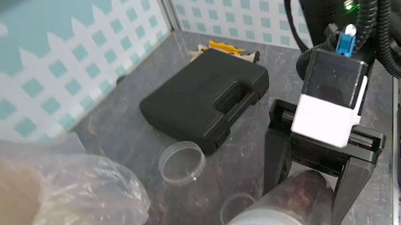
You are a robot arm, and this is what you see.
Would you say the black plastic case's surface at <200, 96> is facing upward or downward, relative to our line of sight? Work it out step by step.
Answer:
Normal (right, down, forward): x=-0.26, y=-0.68, z=-0.69
Result: Upward
